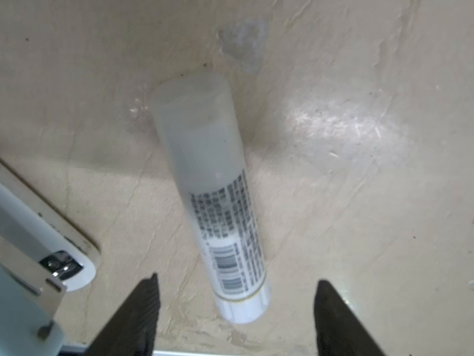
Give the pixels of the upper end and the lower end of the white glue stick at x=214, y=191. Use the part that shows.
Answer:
x=182, y=76 and x=251, y=321
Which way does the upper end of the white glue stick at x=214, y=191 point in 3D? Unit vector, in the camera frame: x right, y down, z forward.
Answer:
x=-0.20, y=-0.79, z=-0.57
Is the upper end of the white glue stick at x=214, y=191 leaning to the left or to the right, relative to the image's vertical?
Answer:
To the left.
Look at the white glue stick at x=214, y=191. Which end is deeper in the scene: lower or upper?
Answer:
The lower end.
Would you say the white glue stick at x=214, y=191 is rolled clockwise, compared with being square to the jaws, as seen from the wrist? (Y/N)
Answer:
N
